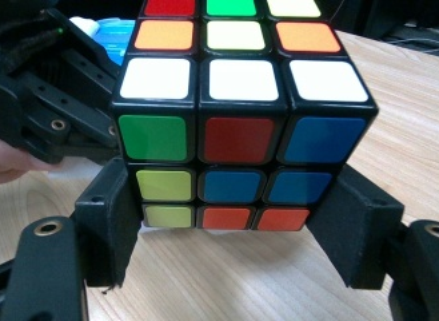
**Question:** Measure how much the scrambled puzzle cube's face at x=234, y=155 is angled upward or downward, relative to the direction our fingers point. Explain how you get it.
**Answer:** Normal (right, down, forward): (0.04, 0.76, -0.65)
Fingers: (-0.09, -0.31, 0.95)
Result: downward by 32 degrees

